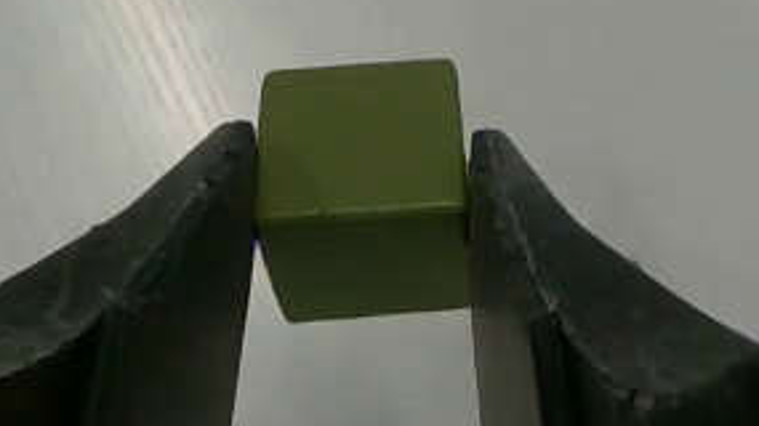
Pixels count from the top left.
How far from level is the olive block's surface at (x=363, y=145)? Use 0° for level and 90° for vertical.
21 degrees.
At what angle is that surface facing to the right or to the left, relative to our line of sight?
4 degrees to the left.
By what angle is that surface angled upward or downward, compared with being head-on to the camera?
33 degrees upward.
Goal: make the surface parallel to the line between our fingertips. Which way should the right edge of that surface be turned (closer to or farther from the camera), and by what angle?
Turn it 1 degree farther from the camera.
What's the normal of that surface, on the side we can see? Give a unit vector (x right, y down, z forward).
(-0.04, -0.49, -0.87)
